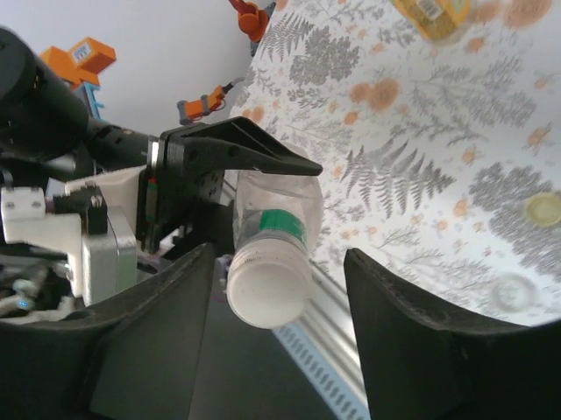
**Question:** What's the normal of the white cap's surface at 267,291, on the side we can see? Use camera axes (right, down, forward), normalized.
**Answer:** [-0.05, 0.34, -0.94]

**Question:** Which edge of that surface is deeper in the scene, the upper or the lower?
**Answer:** lower

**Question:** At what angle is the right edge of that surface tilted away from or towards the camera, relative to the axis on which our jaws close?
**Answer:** towards by 2°

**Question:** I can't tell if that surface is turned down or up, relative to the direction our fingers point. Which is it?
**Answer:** up

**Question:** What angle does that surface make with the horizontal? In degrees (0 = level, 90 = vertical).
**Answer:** 53°

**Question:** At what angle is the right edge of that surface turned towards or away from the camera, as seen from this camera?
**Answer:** towards by 5°

